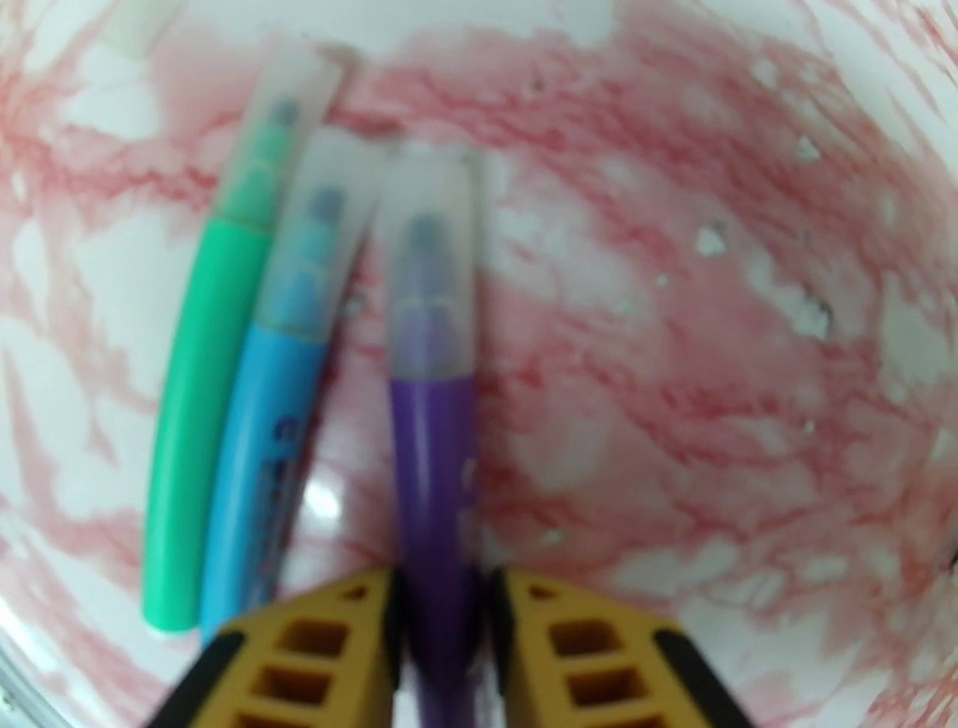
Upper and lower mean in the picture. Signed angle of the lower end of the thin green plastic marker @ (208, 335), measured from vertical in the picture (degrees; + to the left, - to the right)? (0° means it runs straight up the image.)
13
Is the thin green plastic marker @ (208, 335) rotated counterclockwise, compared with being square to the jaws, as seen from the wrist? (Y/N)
N
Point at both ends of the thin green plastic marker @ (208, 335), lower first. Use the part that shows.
(172, 633) and (309, 47)
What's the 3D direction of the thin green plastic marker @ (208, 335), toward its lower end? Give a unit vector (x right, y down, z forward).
x=-0.28, y=0.96, z=0.04
